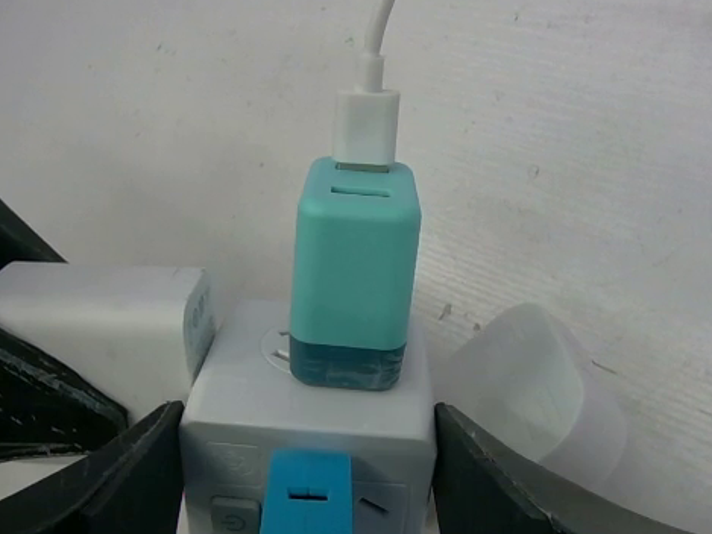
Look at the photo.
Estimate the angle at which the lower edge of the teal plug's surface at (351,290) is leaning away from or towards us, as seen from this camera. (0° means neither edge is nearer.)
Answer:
away from us by 24°
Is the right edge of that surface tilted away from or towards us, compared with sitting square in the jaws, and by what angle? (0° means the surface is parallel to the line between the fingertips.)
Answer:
towards us by 5°
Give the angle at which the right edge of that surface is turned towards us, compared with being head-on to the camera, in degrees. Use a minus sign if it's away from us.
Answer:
2
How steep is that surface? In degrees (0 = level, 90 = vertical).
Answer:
49°
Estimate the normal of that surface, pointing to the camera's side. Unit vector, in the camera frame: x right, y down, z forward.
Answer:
x=-0.02, y=0.37, z=-0.93
